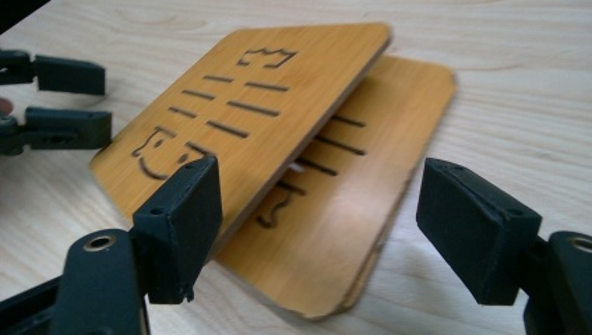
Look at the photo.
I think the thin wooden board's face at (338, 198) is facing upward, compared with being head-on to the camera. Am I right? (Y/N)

Y

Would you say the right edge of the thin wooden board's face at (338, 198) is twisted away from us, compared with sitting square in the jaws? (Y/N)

N

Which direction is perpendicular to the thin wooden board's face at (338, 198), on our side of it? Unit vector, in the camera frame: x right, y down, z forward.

(-0.22, -0.54, -0.81)

